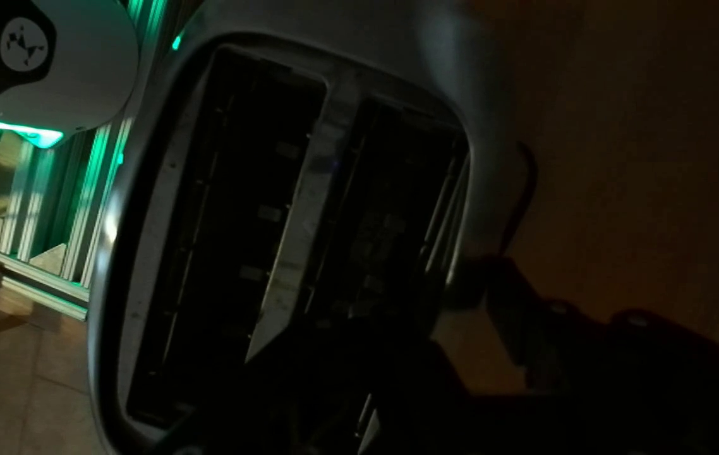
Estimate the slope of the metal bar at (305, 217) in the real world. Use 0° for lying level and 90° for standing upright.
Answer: 1°
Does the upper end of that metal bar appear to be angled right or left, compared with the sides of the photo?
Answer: right
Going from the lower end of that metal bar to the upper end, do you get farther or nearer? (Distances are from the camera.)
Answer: nearer
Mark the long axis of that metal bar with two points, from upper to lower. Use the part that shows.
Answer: (350, 72) and (260, 363)
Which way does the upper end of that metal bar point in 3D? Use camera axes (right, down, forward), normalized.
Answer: (0.31, -0.93, -0.21)
